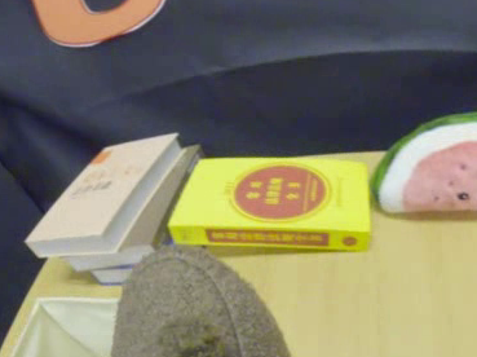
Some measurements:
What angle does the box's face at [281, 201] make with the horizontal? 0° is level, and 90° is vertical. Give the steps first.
Normal (right, down, forward): (-0.15, -0.80, -0.58)
Up: (-0.26, -0.81, -0.53)
Result: 7°
